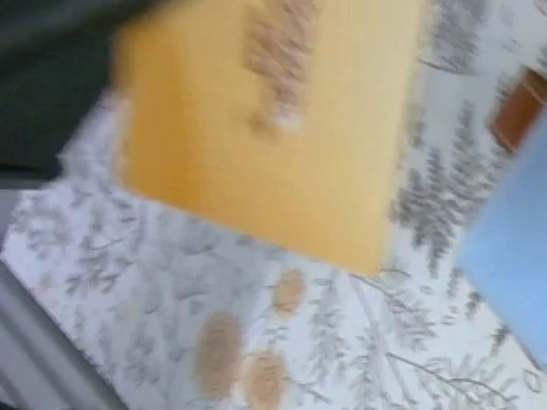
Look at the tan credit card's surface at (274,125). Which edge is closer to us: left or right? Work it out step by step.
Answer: Normal (right, down, forward): (-0.57, 0.13, -0.81)
Result: the right edge
